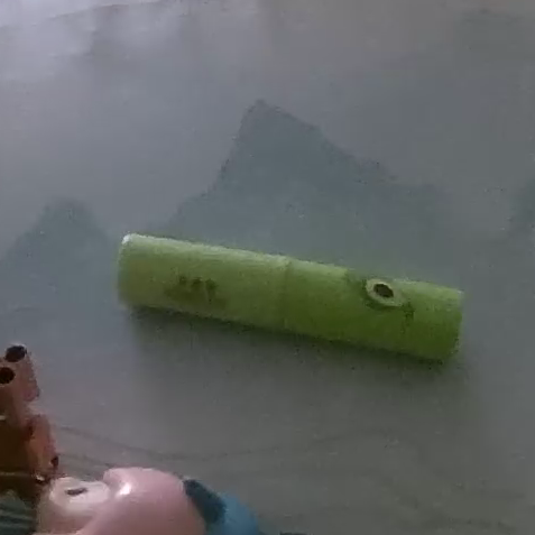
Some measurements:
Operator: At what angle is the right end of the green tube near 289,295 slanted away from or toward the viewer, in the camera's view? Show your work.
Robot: Ends: right 460,329; left 117,265
Axis, left to right (right, down, forward): [0.98, 0.16, -0.14]
Result: 6 deg toward
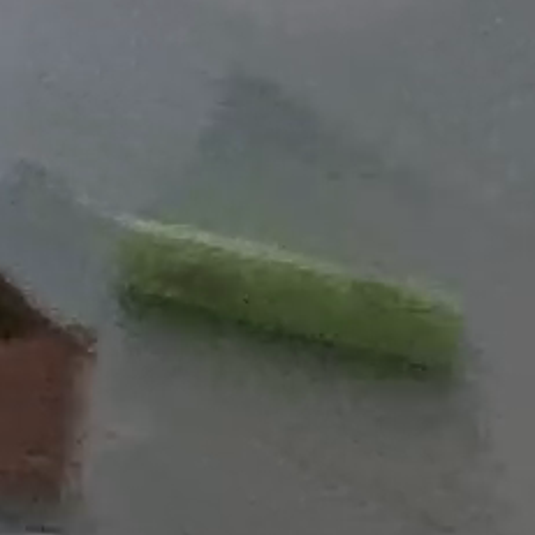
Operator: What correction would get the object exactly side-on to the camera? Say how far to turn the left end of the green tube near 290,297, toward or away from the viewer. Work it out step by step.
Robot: Ends: left 116,251; right 462,343
Axis, right to left (right, down, forward): [-0.97, -0.25, -0.02]
Result: Turn it 2 deg away from the viewer
